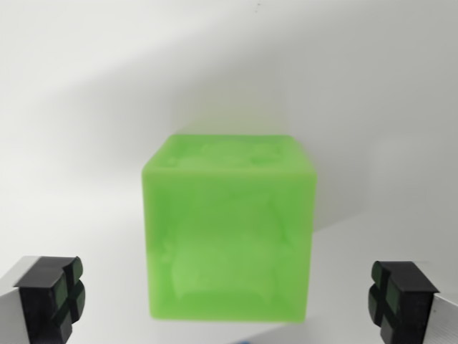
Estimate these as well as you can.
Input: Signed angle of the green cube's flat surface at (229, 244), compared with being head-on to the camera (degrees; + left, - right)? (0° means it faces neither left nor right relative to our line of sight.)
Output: 2
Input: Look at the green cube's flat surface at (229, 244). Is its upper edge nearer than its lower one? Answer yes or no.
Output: Yes.
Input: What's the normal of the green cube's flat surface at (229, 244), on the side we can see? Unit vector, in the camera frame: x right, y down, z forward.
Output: (-0.04, 0.27, -0.96)
